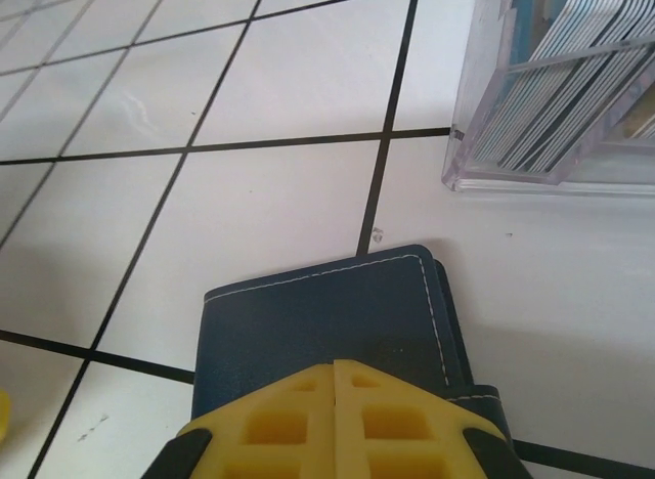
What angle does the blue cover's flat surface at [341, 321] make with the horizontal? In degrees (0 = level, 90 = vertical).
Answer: 2°
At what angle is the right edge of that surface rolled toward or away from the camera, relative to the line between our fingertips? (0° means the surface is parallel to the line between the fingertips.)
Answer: 20° toward the camera
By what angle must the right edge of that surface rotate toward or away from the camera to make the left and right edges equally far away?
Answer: turn it 21° away from the camera
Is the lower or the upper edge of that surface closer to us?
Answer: the lower edge
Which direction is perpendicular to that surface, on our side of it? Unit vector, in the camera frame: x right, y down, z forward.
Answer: (-0.37, -0.48, -0.80)
